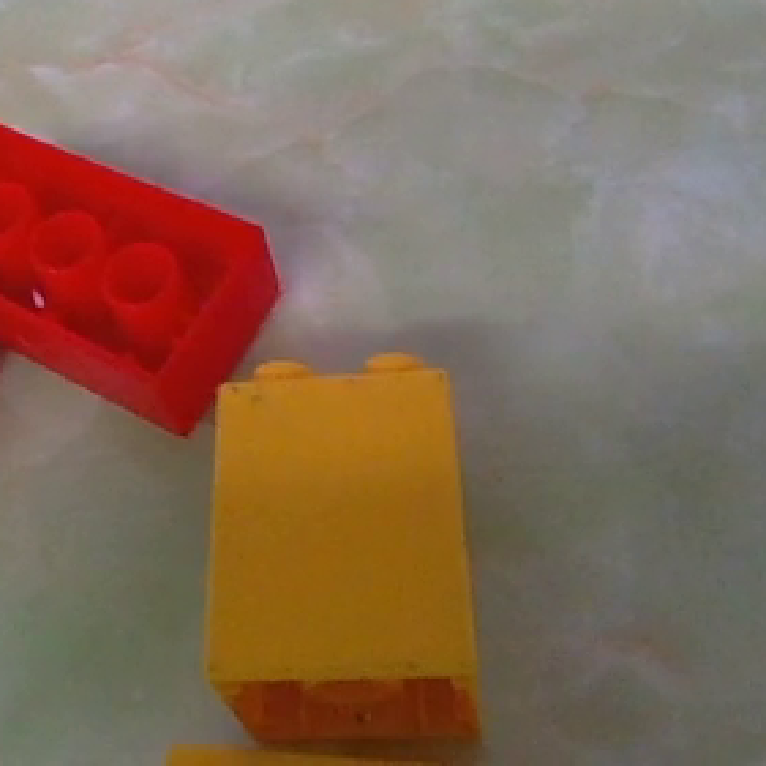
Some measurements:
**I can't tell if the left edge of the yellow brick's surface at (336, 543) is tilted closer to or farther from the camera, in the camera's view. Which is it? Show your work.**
Normal (right, down, forward): [-0.10, -0.45, -0.89]
Result: Farther from the camera

